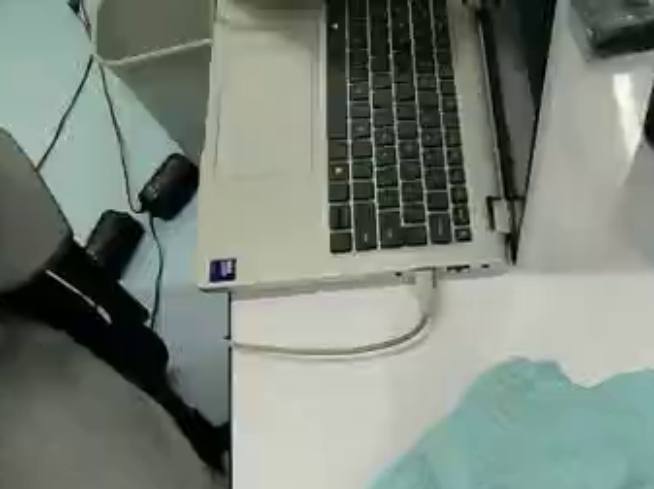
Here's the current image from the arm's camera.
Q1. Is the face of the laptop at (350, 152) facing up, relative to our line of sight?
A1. Yes.

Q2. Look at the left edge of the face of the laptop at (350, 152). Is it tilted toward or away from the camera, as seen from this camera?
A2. Away.

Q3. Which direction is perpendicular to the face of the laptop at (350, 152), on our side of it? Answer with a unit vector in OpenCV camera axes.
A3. [-0.29, -0.61, -0.74]

